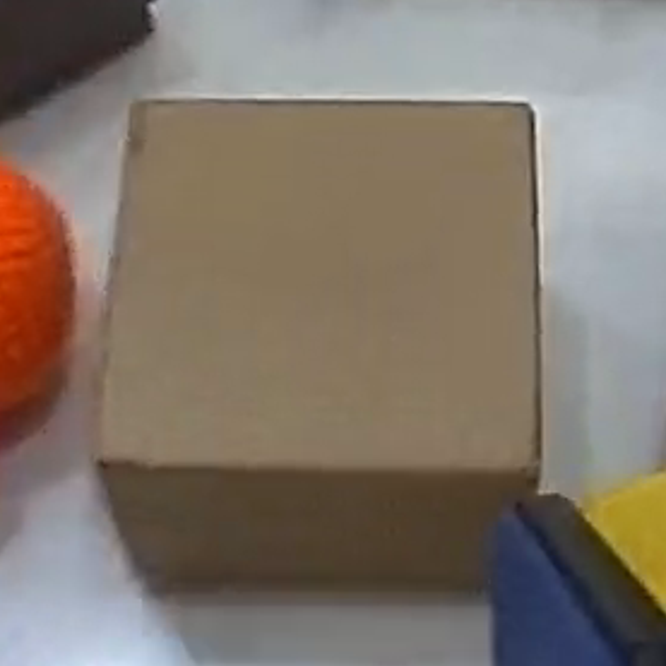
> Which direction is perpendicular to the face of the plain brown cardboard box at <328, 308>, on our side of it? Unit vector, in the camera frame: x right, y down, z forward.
[-0.06, -0.46, -0.89]
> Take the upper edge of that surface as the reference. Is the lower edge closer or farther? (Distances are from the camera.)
closer
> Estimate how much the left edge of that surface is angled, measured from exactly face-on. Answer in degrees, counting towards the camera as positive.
-4
